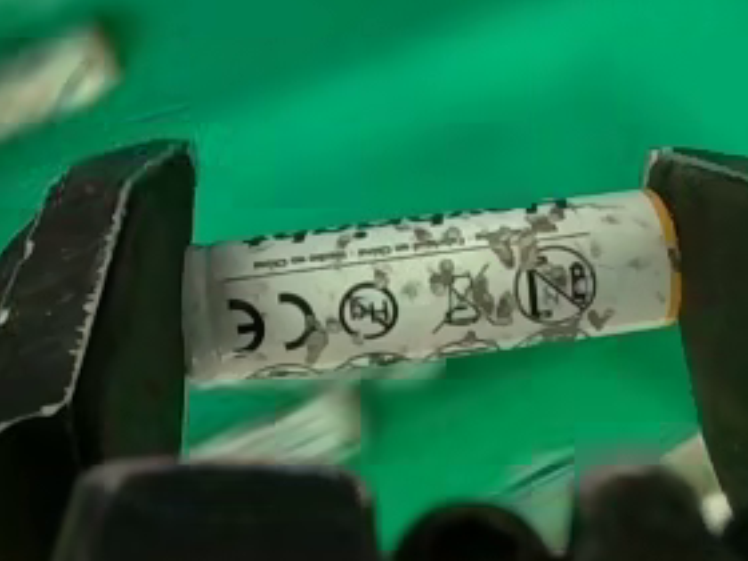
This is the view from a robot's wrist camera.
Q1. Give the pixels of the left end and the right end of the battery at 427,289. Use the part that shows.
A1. 184,324 and 676,252

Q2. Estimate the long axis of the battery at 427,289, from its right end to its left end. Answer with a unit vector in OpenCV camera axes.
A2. x=-0.99, y=0.14, z=-0.05

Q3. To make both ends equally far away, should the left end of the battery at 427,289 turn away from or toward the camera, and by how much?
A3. Turn it 6° away from the camera

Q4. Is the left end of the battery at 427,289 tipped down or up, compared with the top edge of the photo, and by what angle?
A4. 8° down

